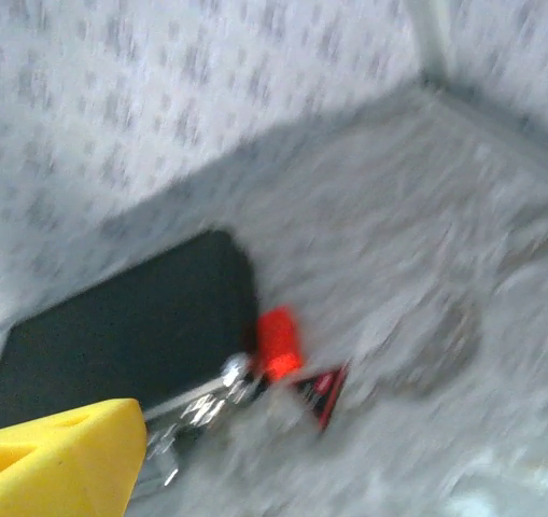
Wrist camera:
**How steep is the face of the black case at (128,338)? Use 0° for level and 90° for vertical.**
1 deg

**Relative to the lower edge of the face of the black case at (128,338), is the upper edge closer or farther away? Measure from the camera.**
Farther away

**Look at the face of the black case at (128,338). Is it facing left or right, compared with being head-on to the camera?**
Left

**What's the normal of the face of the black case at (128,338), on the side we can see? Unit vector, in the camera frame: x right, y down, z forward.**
(-0.45, -0.60, -0.66)

